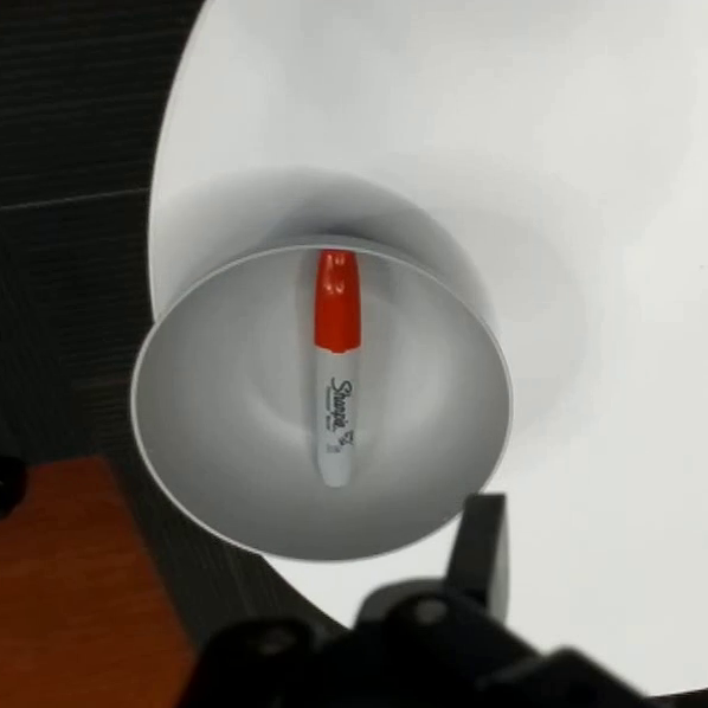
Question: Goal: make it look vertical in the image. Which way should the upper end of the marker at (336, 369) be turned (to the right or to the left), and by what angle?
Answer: turn it 1 degree left

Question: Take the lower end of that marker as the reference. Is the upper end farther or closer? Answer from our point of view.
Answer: closer

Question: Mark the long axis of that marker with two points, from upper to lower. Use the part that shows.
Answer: (338, 250) and (334, 487)

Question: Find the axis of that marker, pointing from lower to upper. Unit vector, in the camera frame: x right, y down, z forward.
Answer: x=0.03, y=-0.89, z=-0.46

